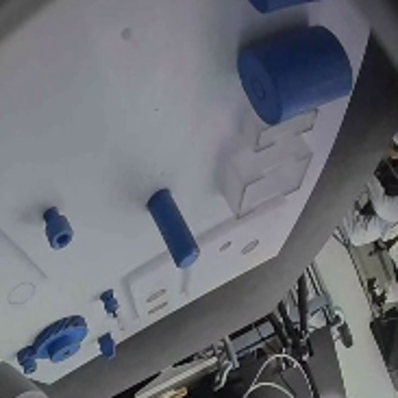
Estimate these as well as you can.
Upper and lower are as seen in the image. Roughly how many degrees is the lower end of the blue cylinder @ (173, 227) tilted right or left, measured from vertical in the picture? 26 degrees right.
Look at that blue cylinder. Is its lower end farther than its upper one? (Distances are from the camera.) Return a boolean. False
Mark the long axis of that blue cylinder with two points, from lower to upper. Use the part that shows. (190, 263) and (155, 193)
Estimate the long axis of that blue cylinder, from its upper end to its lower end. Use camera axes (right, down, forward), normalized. [0.50, 0.77, -0.40]
